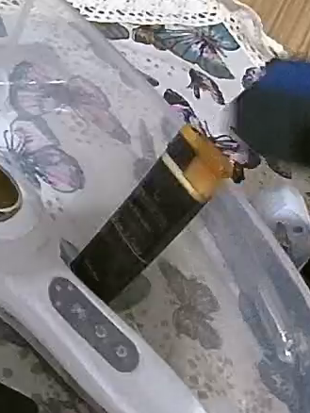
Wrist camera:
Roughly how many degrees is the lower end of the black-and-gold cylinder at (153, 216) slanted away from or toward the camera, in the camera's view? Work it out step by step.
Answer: Ends: lower (88, 288); upper (213, 140)
Axis, upper to lower (right, down, forward): (-0.60, 0.67, 0.43)
Result: 27 degrees away
